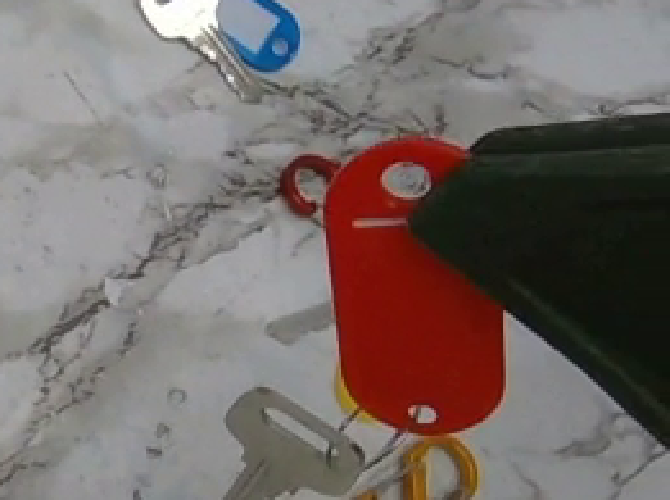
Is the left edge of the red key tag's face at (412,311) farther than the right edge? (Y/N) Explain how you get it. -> Normal (right, down, forward): x=-0.17, y=0.46, z=-0.87
Result: Y
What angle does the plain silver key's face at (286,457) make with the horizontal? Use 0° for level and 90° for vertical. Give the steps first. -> Normal (right, down, forward): x=0.56, y=-0.33, z=-0.76
Up: x=0.57, y=-0.34, z=-0.75
Result: 1°
